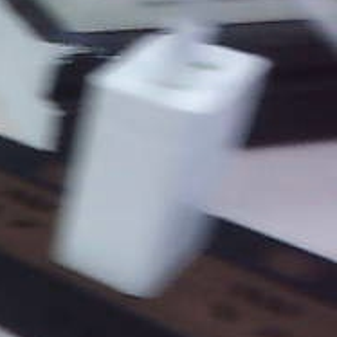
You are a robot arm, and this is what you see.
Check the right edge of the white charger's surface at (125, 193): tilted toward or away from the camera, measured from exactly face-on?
toward
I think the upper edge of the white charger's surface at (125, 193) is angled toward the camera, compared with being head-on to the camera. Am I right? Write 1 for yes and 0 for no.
1
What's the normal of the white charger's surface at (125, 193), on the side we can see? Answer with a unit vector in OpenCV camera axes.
(-0.42, 0.40, -0.81)
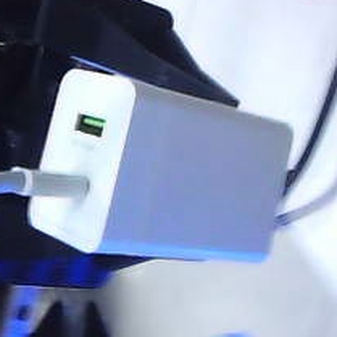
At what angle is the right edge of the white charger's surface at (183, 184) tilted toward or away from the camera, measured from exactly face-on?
44 deg away
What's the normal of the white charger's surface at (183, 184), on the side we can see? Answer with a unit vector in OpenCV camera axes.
(0.66, 0.23, -0.71)
